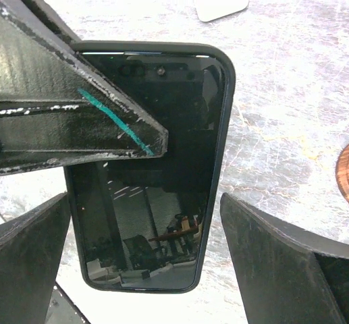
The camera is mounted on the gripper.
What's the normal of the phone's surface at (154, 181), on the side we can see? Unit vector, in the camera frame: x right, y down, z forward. x=0.03, y=0.45, z=-0.89
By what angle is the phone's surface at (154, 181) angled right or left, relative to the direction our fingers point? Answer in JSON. {"direction": "left", "degrees": 4}
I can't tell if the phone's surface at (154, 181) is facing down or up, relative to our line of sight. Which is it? Down
